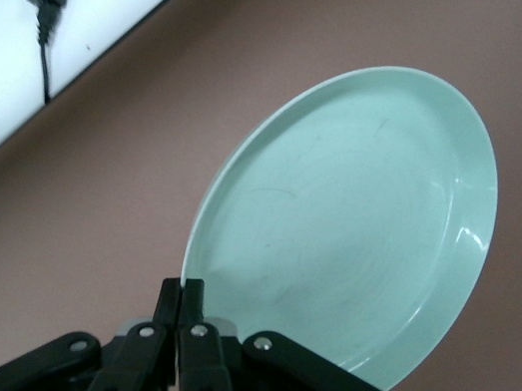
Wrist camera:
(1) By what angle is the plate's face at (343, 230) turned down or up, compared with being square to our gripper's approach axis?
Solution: down by 9 degrees
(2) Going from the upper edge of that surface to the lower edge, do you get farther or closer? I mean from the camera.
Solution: farther
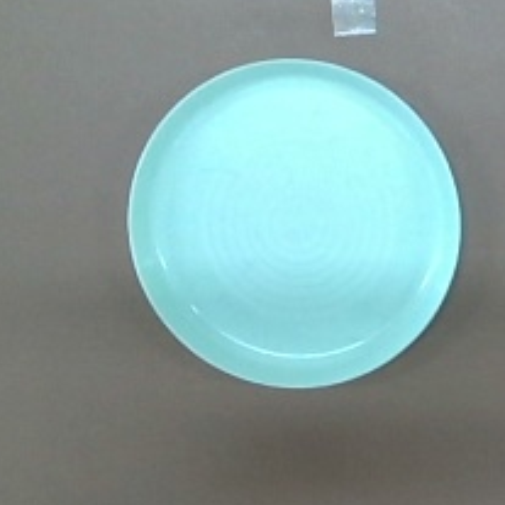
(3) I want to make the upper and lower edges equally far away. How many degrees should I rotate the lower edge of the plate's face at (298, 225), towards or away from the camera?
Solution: turn it towards the camera by 7 degrees
